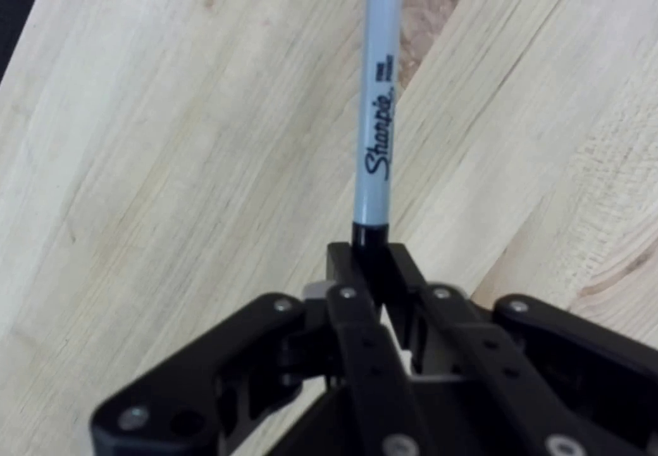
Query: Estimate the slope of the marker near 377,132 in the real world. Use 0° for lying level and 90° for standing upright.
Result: 2 degrees
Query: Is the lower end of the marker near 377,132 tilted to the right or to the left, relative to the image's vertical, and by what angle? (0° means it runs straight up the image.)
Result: Left by 5 degrees
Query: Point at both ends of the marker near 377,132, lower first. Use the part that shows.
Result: 367,250 and 387,0
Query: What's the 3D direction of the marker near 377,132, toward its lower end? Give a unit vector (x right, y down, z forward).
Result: x=-0.07, y=0.99, z=0.13
